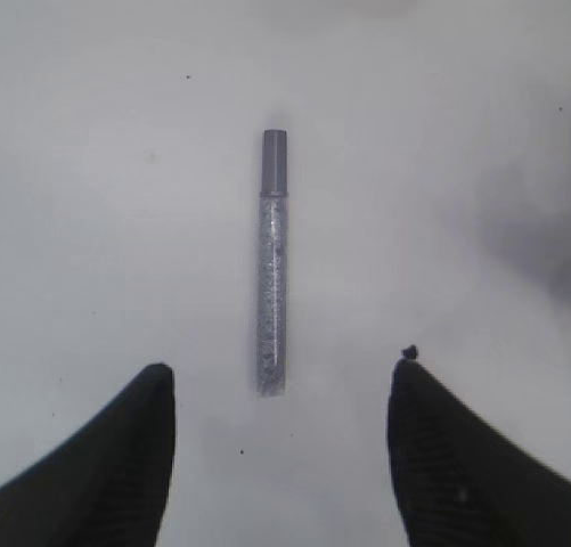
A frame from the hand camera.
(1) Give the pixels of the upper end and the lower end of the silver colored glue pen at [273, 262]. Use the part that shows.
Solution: [276, 130] and [270, 396]
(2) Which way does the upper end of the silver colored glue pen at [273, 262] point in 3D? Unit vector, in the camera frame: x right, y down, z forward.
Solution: (0.02, -1.00, -0.05)
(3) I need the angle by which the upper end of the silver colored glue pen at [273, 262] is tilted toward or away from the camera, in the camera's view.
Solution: toward by 2 degrees
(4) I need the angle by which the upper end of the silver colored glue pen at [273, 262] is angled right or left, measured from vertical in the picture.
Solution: right by 1 degree
